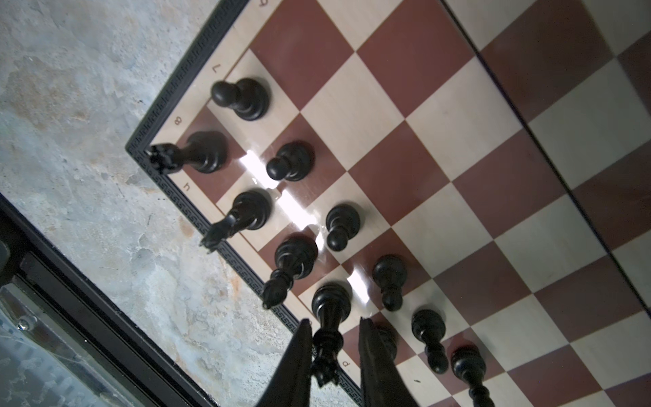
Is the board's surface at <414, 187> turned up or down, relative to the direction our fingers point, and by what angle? 10 degrees up
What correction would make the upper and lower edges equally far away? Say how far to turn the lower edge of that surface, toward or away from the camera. Turn it 13 degrees toward the camera
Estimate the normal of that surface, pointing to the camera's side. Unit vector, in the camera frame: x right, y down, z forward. (-0.19, 0.29, -0.94)
